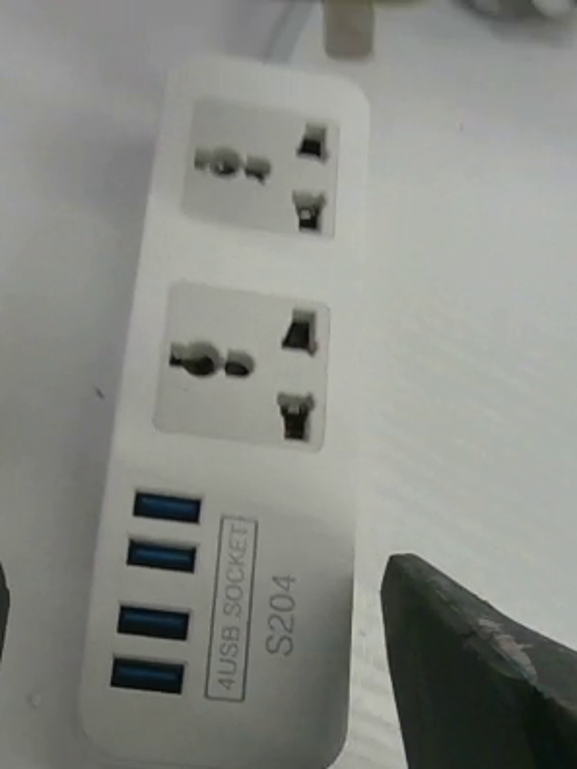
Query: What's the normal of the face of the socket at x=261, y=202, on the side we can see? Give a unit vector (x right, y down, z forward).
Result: [0.20, -0.42, -0.88]
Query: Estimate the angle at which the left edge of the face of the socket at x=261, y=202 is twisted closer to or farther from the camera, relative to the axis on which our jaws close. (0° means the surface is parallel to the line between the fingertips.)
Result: 7 degrees closer to the camera
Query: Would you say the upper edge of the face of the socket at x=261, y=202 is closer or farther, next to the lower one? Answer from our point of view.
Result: farther
